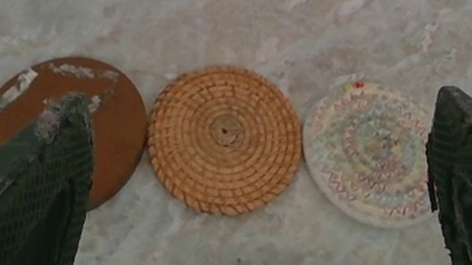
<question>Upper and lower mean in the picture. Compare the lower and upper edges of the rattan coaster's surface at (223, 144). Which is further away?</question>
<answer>The upper edge.</answer>
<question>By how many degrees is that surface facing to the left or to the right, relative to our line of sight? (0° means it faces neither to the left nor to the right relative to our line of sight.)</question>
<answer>6 degrees to the right.</answer>
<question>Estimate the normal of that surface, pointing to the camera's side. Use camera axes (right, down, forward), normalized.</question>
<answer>(0.12, -0.45, -0.89)</answer>
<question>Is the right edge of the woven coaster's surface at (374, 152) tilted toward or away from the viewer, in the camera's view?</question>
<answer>Away from the viewer.</answer>
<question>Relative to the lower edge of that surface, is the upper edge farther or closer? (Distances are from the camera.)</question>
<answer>Farther.</answer>
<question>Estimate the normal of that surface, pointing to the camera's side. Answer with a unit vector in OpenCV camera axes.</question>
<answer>(0.09, -0.45, -0.89)</answer>
